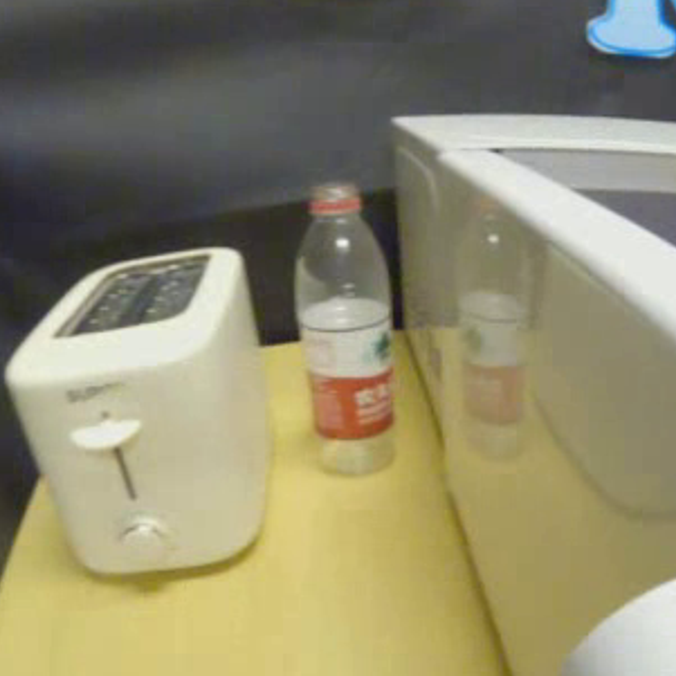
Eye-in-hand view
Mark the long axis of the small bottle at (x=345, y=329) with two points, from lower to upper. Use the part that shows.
(x=356, y=475) and (x=336, y=184)
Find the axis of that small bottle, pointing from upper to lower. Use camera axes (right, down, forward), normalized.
x=0.07, y=0.98, z=0.19
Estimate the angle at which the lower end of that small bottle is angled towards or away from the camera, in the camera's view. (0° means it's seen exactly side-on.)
Away by 11 degrees
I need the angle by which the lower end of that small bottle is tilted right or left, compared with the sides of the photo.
Right by 4 degrees
